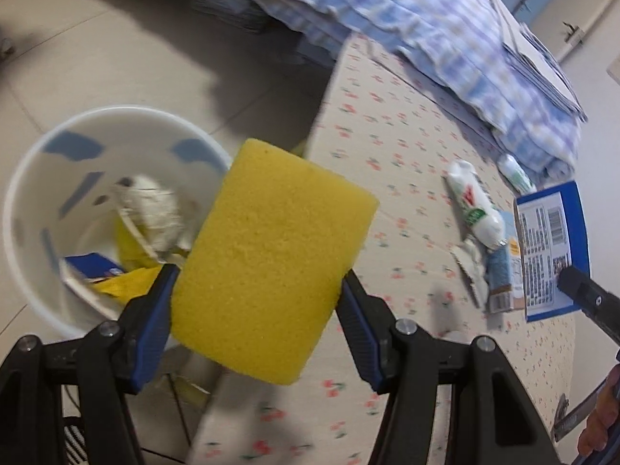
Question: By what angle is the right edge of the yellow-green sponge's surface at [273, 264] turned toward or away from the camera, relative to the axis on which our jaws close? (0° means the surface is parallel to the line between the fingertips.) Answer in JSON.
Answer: {"direction": "away", "degrees": 3}

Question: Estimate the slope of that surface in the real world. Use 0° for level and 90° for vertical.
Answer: 21°.

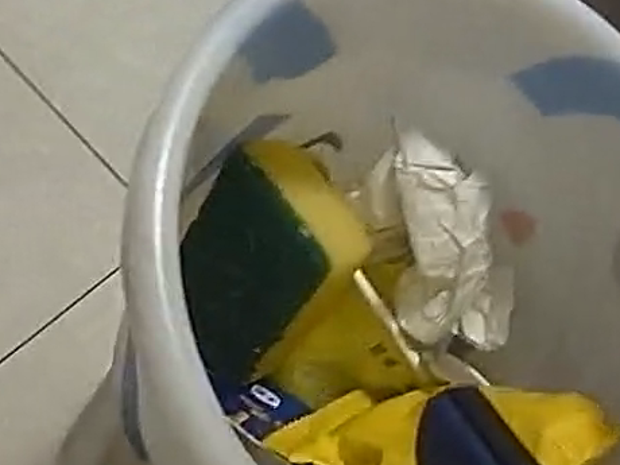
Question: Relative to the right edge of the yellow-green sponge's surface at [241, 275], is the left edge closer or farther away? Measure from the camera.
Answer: Farther away.

